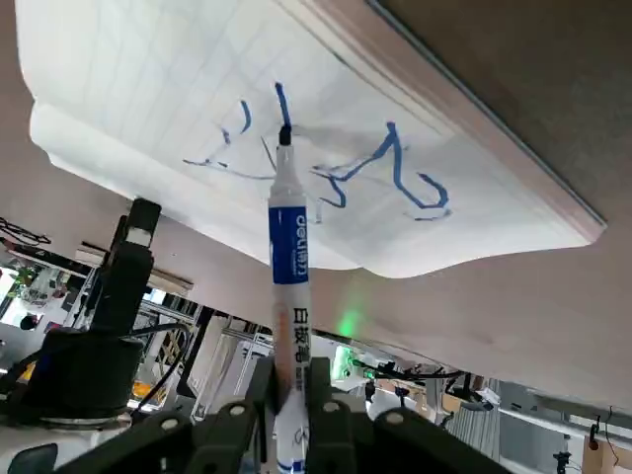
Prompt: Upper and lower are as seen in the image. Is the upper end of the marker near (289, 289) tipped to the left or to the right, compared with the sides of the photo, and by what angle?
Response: To the left by 2 deg

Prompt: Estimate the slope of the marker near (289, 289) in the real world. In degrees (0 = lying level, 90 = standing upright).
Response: 62 deg

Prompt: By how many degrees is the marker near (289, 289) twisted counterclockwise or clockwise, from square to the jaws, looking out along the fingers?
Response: Counterclockwise by 1 deg

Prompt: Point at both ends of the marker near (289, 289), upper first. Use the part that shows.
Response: (284, 123) and (294, 472)

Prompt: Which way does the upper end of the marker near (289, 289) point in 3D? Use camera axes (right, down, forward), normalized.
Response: (-0.02, -1.00, -0.06)

